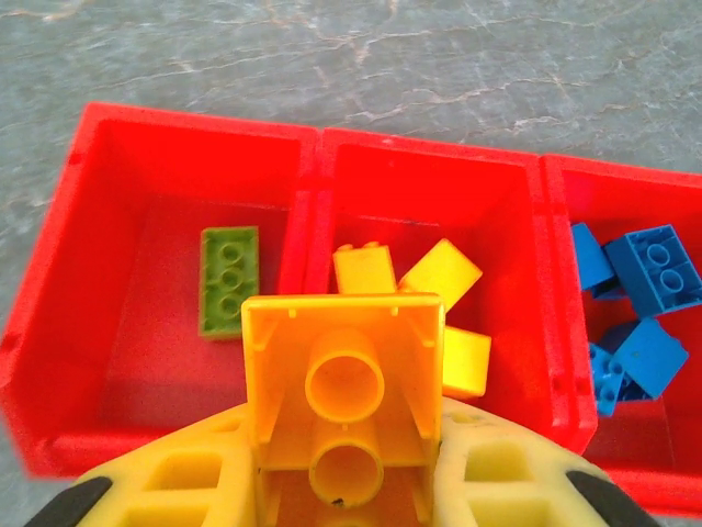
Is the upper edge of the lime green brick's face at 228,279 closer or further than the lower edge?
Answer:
Further.
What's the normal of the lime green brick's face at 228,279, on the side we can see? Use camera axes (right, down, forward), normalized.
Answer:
x=0.10, y=-0.34, z=-0.94
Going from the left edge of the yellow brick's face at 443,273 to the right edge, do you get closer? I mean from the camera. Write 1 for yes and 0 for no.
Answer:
0
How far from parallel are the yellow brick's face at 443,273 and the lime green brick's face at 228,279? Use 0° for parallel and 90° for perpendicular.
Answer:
0°.
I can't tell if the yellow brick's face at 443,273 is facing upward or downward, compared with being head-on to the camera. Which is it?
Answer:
Up.
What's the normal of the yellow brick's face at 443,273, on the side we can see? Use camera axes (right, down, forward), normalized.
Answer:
x=0.10, y=-0.34, z=-0.93
